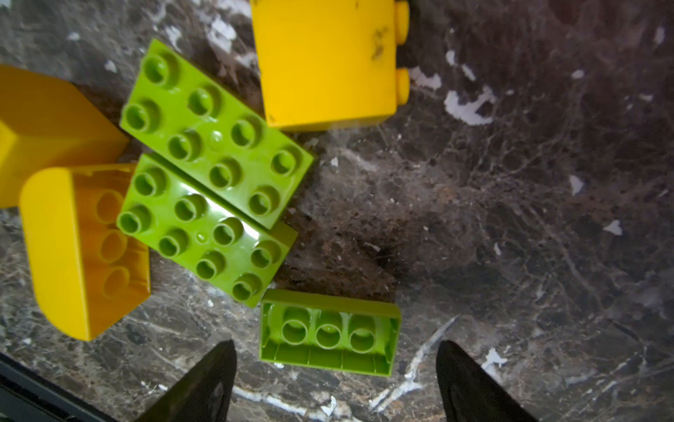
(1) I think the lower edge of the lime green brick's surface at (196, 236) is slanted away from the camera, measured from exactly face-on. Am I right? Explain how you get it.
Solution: Normal (right, down, forward): [-0.01, 0.23, -0.97]
Result: Yes
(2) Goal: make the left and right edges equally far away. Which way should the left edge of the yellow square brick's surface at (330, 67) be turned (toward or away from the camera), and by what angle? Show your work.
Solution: Normal (right, down, forward): [-0.02, 0.23, -0.97]
Result: Turn it toward the camera by 3°
